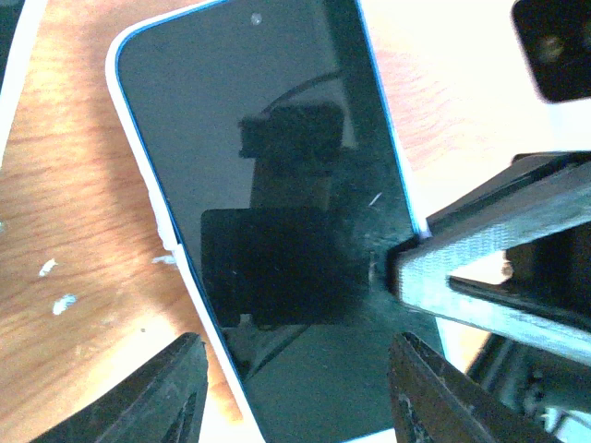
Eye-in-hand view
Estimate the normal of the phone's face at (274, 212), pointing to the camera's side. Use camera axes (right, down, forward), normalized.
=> [0.12, 0.13, -0.98]
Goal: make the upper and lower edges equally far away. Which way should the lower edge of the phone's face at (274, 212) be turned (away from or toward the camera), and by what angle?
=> Turn it toward the camera by 6°.
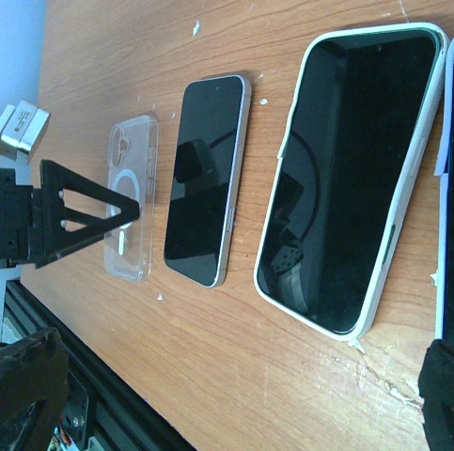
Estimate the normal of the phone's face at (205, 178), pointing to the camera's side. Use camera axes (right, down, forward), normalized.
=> [-0.74, -0.02, -0.67]
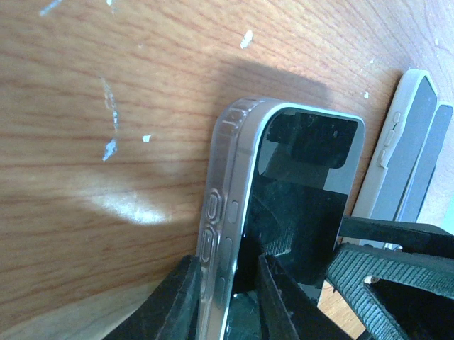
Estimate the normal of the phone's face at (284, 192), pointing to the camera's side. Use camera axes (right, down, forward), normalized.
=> [0.56, 0.26, -0.79]
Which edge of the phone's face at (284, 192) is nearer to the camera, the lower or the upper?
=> Upper.
